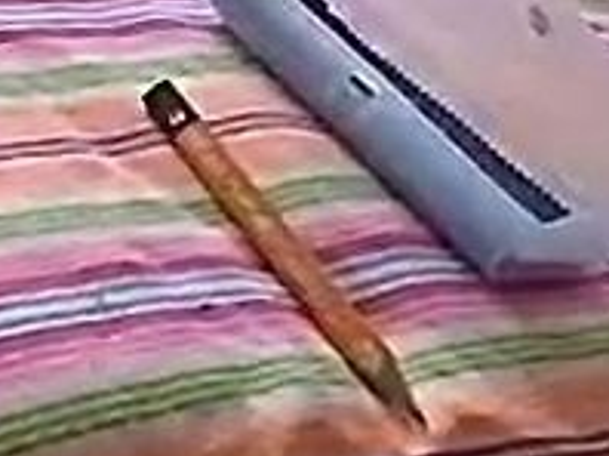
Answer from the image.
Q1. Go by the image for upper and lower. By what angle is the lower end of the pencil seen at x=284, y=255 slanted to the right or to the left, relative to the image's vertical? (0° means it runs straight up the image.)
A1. Right by 39 deg

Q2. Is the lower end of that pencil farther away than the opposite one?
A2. No

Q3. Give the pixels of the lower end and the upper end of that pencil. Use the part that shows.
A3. x=420, y=424 and x=148, y=87

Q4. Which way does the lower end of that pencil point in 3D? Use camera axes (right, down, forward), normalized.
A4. x=0.51, y=0.63, z=-0.58

